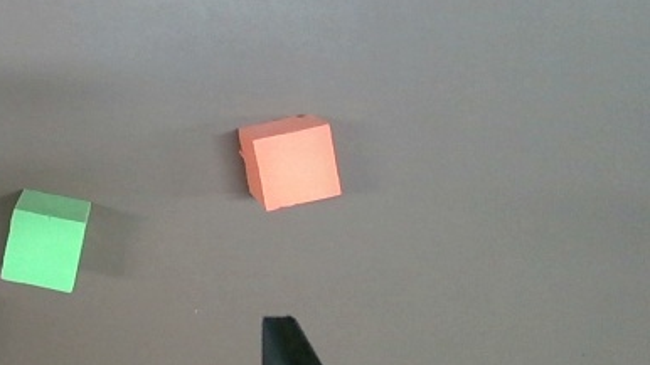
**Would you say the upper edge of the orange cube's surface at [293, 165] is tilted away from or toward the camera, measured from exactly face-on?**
toward the camera

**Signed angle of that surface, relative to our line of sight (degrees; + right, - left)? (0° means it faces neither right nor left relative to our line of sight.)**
15

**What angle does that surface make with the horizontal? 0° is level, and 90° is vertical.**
1°

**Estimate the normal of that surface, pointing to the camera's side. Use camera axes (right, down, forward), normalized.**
[0.29, 0.25, -0.92]

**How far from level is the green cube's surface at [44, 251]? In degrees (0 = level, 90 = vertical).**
2°

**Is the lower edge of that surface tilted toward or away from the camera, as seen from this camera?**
away from the camera

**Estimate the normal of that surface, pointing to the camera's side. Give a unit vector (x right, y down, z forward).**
[0.31, 0.23, -0.92]

